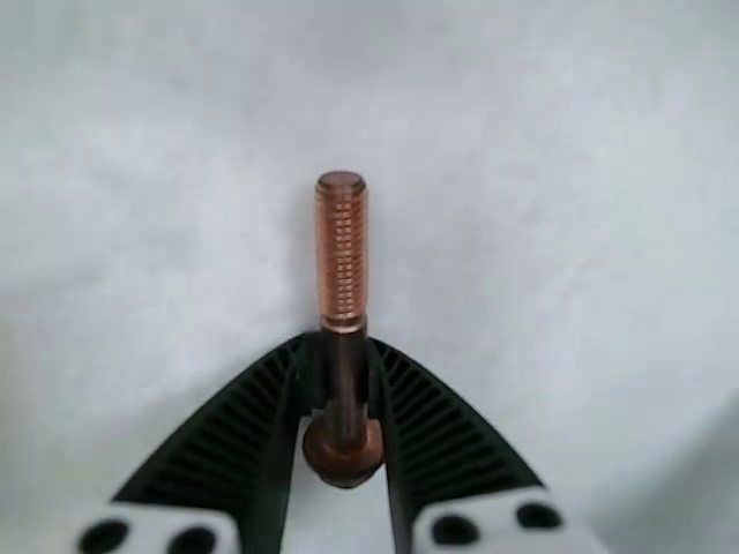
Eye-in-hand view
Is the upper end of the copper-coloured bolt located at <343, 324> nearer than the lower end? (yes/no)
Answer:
Yes.
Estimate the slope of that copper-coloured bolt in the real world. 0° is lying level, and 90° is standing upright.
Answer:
5°.
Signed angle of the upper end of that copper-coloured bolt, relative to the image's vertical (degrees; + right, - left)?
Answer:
-1
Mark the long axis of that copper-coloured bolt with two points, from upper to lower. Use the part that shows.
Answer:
<341, 172> and <346, 487>
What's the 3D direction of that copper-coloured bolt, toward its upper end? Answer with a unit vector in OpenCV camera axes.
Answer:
x=0.00, y=-0.91, z=-0.41
